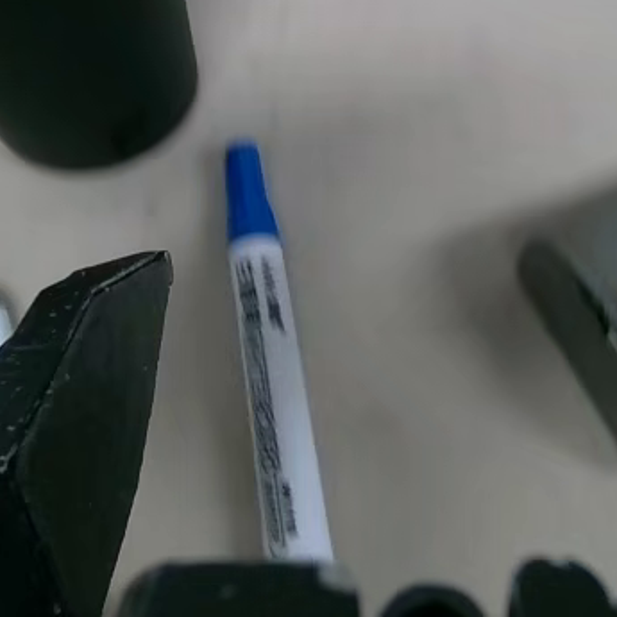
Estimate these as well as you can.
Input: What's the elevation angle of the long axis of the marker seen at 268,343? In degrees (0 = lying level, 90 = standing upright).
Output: 1 degree.
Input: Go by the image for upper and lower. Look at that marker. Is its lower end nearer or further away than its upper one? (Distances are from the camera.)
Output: Nearer.
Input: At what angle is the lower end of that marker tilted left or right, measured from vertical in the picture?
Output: Right by 8 degrees.
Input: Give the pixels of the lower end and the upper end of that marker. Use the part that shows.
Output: 301,566 and 240,142
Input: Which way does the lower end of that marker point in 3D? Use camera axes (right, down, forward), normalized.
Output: x=0.17, y=0.94, z=-0.29
